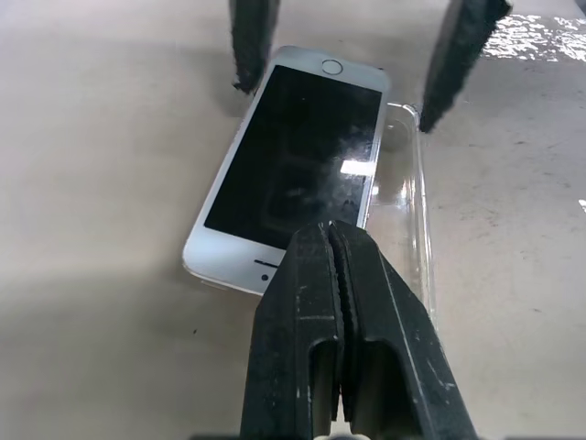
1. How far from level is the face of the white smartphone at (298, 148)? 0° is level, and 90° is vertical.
4 deg
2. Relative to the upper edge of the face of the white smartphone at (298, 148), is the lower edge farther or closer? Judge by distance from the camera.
closer
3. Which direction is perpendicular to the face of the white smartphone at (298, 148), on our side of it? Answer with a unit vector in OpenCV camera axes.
[0.13, -0.49, -0.86]
